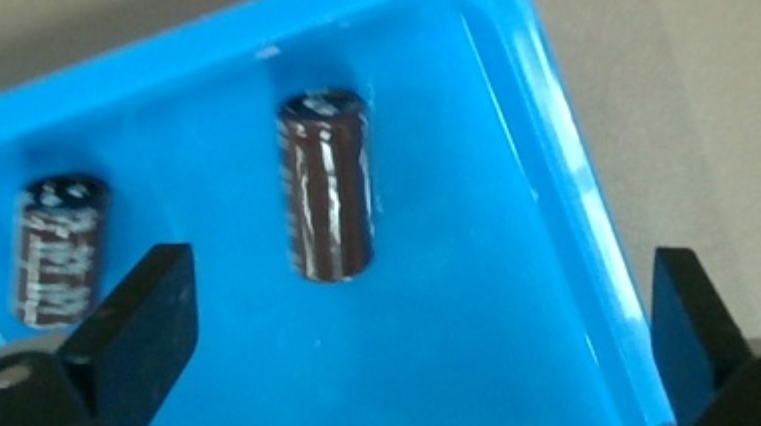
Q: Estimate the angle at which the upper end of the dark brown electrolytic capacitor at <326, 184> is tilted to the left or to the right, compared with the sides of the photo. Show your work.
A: Ends: upper <317, 91>; lower <336, 281>
Result: 6 degrees to the left
